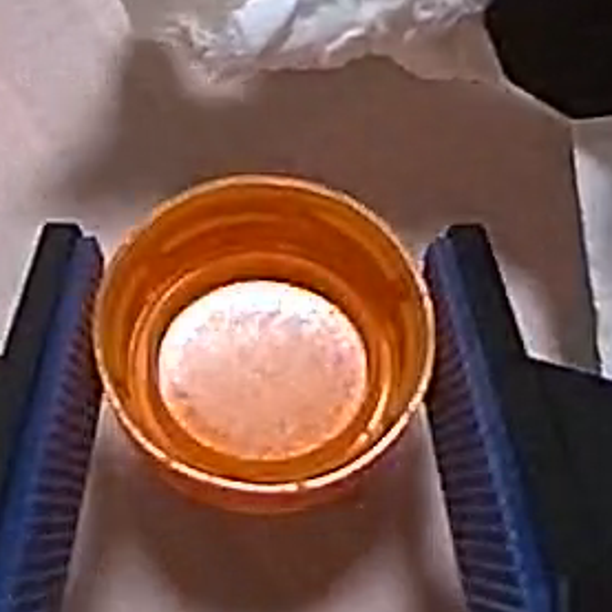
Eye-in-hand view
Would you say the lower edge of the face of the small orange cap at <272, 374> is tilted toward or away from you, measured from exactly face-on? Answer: Toward me
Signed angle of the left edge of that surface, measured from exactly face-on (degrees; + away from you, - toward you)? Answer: -4
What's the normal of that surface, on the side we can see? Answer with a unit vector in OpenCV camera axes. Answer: [0.09, -0.38, -0.92]
